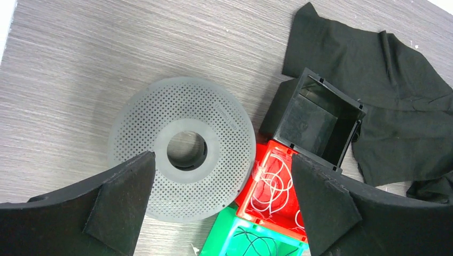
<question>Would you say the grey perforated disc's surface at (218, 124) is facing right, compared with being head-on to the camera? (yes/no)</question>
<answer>Yes</answer>
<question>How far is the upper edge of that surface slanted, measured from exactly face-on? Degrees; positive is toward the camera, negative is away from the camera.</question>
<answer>3</answer>
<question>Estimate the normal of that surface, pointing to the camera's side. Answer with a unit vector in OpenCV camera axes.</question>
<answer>(0.30, 0.06, -0.95)</answer>
